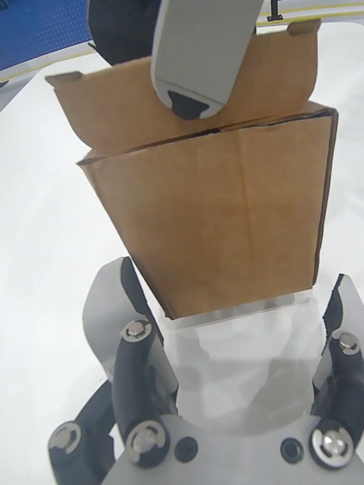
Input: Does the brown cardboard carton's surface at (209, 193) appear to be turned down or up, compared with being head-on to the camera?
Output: down
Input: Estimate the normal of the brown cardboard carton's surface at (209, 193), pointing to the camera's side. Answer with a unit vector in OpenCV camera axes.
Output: x=-0.02, y=0.51, z=-0.86
